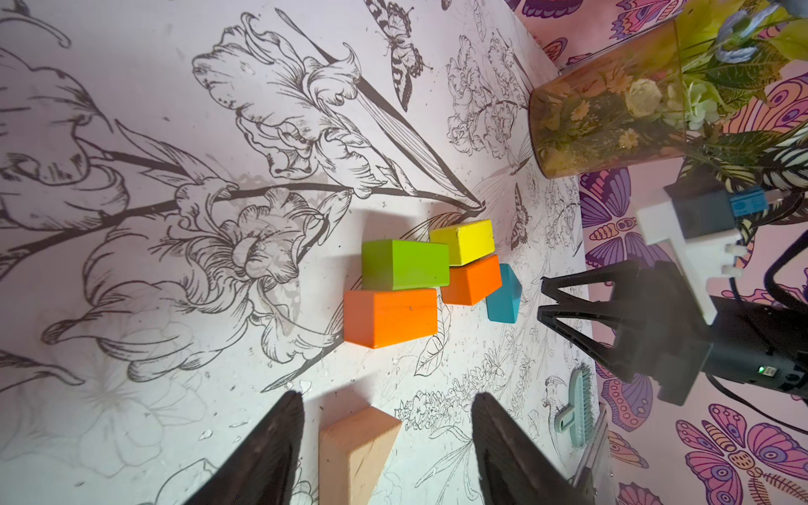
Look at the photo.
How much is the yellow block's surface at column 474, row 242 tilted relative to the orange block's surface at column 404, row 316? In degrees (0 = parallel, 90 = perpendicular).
1°

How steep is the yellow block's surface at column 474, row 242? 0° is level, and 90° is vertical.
1°

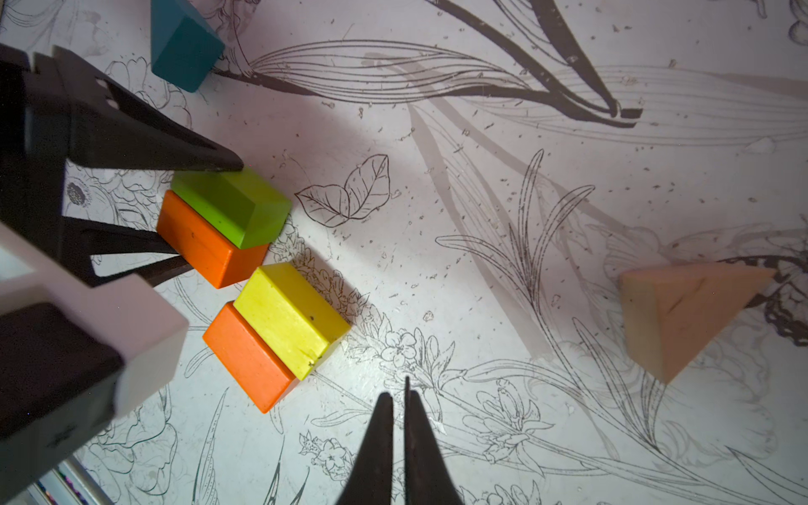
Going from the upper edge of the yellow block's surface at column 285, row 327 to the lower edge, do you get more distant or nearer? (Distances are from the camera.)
more distant

